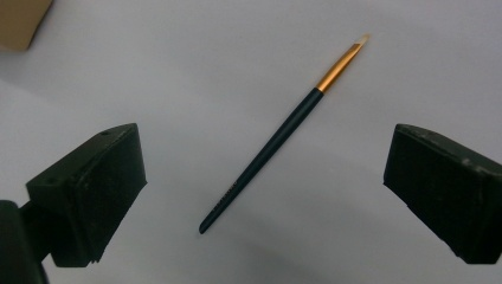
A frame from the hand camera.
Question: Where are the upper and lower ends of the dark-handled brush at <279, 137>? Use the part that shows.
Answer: <366, 35> and <199, 232>

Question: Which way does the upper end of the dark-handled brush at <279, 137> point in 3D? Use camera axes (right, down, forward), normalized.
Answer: x=0.64, y=-0.77, z=-0.06

